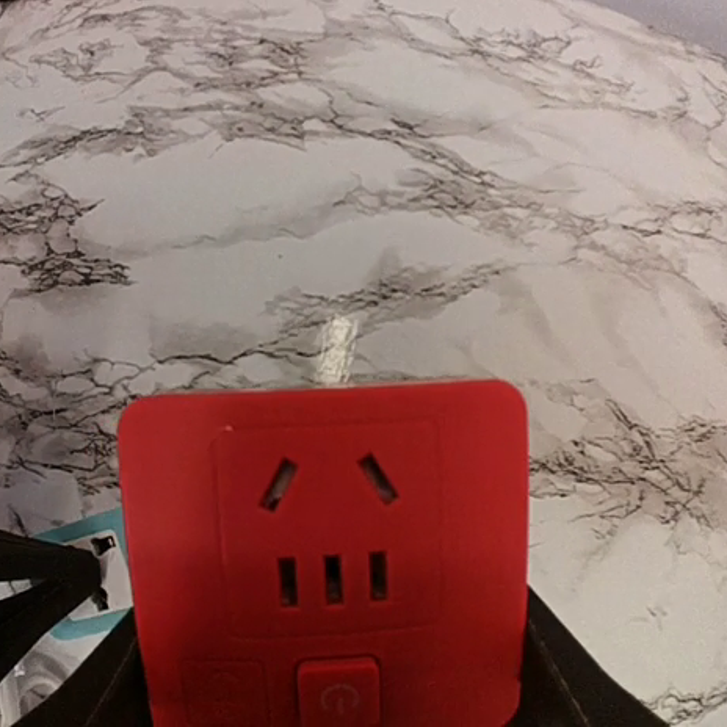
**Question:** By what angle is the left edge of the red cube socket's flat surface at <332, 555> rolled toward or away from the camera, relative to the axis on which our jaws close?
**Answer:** Toward by 2°

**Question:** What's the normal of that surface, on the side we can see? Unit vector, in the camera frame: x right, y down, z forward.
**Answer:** x=0.13, y=-0.05, z=-0.99

